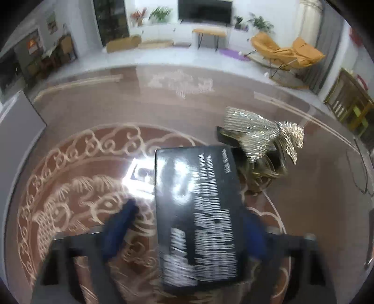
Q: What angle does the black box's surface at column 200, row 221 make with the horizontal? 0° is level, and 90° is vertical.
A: 2°
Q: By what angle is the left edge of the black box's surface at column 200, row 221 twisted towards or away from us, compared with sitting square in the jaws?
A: 2° away
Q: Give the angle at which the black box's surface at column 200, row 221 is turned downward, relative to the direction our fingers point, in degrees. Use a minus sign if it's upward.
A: -43
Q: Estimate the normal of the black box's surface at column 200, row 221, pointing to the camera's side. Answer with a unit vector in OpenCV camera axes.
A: x=0.00, y=-0.53, z=-0.85
